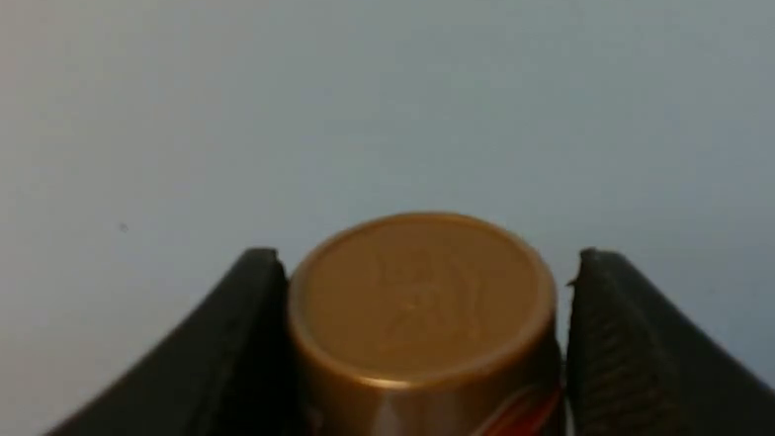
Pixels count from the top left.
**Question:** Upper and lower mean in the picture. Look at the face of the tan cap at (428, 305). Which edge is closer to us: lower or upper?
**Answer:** Lower.

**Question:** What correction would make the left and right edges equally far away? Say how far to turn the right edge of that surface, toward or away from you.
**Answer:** Turn it 1° away from me.

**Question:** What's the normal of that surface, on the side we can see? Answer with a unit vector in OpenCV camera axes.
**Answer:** (-0.03, -0.79, -0.61)

